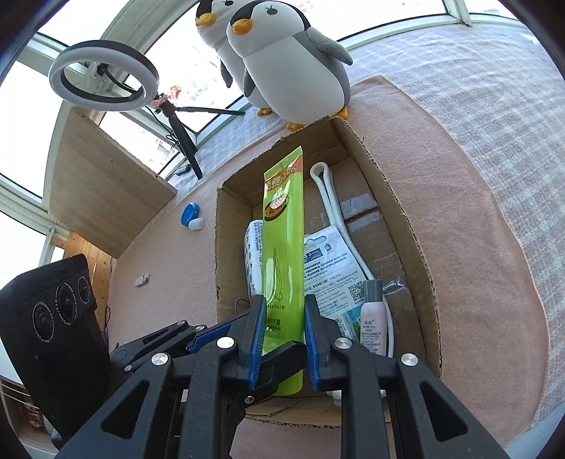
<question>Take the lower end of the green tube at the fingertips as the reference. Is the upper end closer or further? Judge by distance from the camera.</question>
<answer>Further.</answer>
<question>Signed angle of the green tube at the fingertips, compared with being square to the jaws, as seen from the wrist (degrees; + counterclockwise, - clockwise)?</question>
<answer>1</answer>
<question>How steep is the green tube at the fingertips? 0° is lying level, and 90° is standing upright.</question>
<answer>5°.</answer>
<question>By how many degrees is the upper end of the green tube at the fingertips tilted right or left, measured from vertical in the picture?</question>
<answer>0°.</answer>
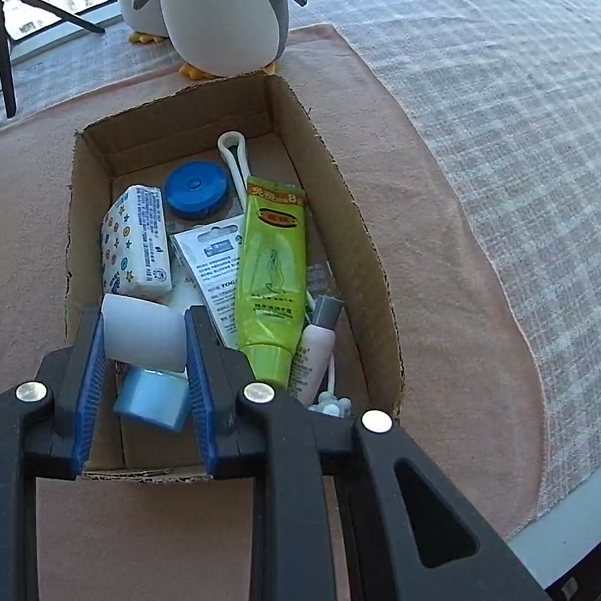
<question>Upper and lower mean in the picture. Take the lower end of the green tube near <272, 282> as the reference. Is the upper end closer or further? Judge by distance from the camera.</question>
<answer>Further.</answer>
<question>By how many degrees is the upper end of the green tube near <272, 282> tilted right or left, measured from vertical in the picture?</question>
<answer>Right by 4°.</answer>
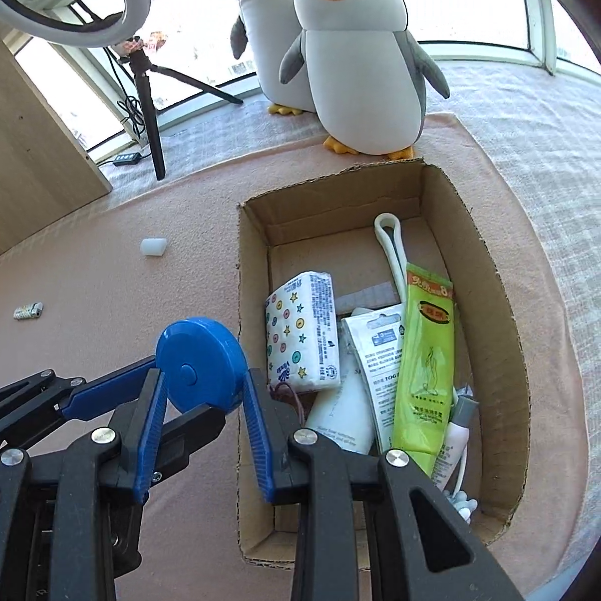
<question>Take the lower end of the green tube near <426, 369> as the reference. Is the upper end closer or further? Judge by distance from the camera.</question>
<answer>Further.</answer>
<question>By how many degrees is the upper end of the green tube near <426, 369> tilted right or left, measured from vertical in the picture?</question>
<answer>Right by 6°.</answer>
